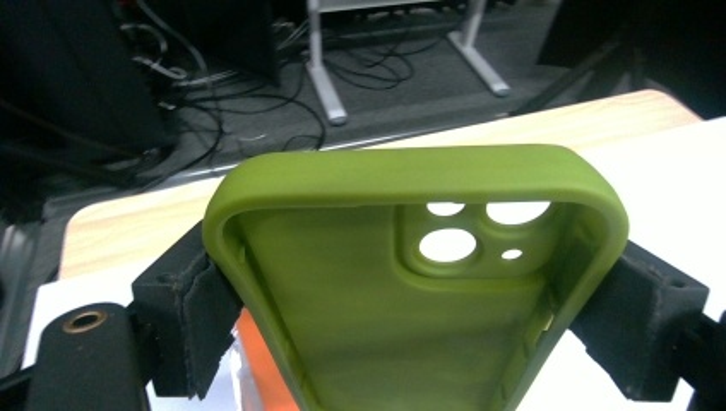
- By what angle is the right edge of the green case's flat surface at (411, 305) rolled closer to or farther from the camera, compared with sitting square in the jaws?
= 2° closer.
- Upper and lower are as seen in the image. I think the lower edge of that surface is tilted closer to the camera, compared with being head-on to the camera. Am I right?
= No.
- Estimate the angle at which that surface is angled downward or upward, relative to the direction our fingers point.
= 20° down.
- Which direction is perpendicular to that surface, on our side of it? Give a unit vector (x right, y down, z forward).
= (-0.03, 0.61, -0.79)
